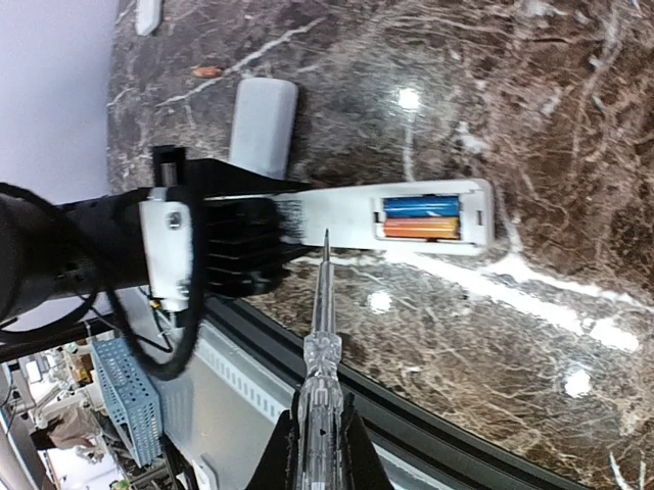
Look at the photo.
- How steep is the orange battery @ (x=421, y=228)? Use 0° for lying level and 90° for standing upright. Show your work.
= Ends: right (x=458, y=228); left (x=383, y=227)
Axis, left to right (right, down, forward): x=0.77, y=0.03, z=-0.63
Up: x=-0.64, y=0.18, z=-0.75
Result: 1 deg
